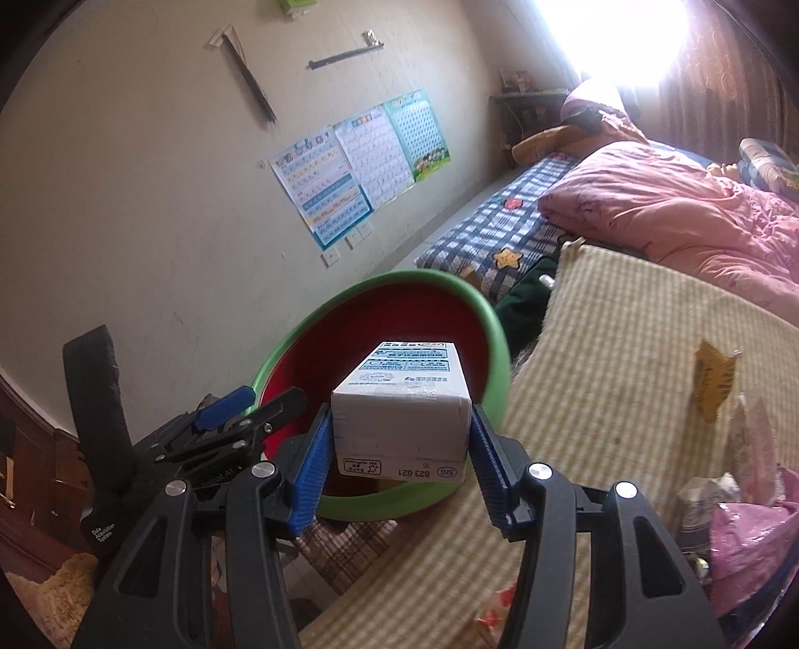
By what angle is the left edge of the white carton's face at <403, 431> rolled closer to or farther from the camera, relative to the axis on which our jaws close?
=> farther by 8°
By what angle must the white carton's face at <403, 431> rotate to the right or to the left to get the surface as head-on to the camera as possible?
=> turn it right by 8°
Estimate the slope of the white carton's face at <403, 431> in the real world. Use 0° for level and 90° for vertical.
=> 48°
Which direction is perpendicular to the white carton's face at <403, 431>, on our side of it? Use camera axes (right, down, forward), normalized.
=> (-0.13, 0.06, -0.99)
